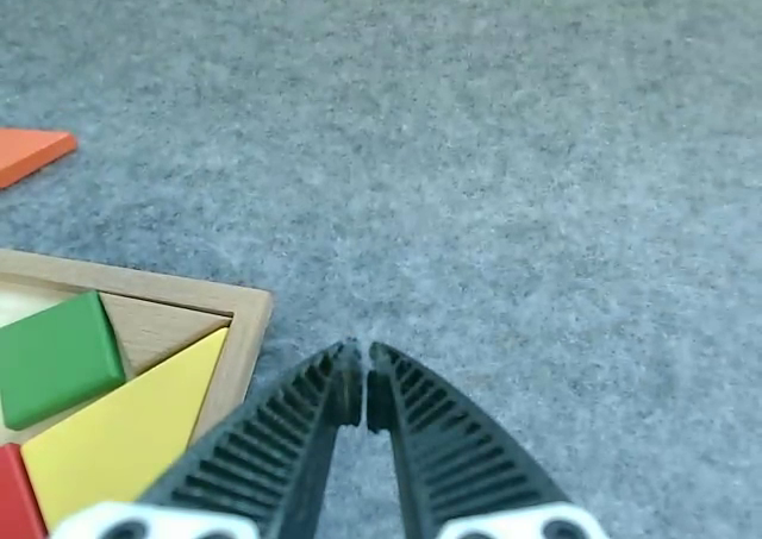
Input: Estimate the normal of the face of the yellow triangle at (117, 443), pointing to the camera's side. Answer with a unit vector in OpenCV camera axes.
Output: x=-0.01, y=-0.46, z=-0.89
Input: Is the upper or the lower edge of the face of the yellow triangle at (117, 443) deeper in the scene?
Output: The upper edge
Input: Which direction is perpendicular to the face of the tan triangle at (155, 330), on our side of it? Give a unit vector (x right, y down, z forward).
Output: x=-0.04, y=-0.47, z=-0.88
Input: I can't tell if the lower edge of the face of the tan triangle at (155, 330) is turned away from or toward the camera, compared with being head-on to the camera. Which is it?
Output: Toward the camera
